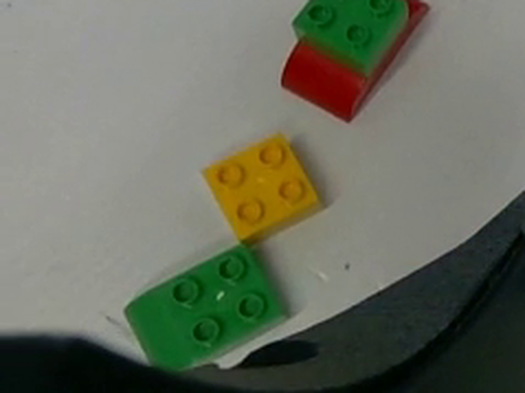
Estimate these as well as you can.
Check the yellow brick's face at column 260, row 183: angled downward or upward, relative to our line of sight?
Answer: upward
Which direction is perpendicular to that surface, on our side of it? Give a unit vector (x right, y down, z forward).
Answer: x=-0.18, y=-0.19, z=-0.97
